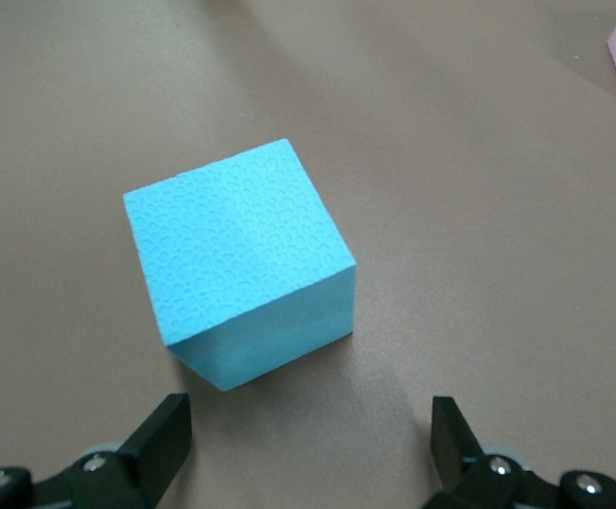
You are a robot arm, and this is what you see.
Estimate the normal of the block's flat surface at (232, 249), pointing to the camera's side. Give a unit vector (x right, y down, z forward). x=-0.06, y=-0.48, z=-0.88
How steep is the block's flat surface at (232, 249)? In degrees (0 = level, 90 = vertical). 0 degrees.
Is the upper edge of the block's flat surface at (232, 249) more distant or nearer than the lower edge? More distant.
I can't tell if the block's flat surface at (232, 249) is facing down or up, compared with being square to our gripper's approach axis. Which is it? Up.
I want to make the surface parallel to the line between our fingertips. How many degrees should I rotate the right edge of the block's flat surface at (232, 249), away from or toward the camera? Turn it toward the camera by 1 degree.
